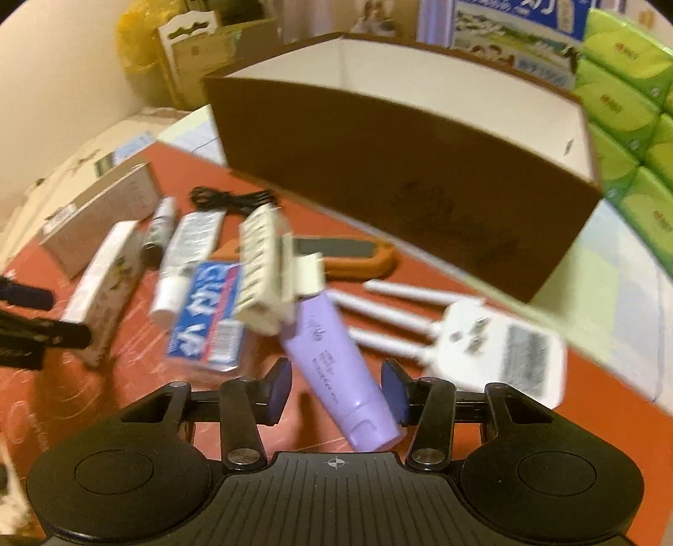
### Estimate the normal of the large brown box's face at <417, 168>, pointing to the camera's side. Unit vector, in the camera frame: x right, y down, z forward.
(-0.56, 0.68, -0.47)

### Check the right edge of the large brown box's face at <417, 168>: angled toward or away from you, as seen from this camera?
Toward

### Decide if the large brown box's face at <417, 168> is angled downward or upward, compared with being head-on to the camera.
Down

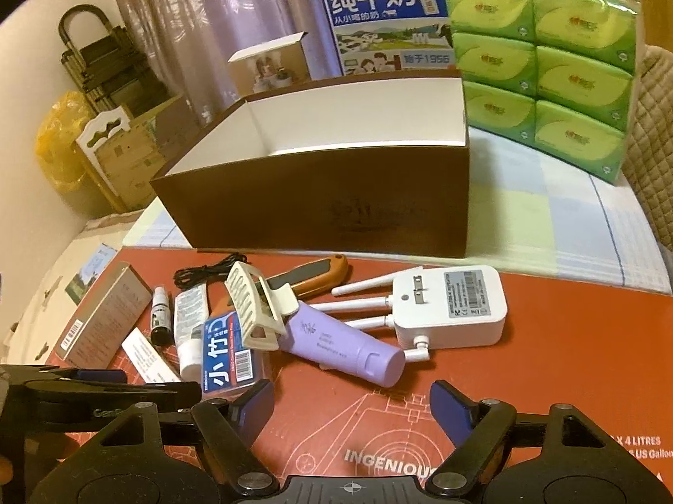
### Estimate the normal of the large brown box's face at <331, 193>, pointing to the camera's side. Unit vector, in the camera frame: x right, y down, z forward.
(-0.27, 0.73, -0.63)

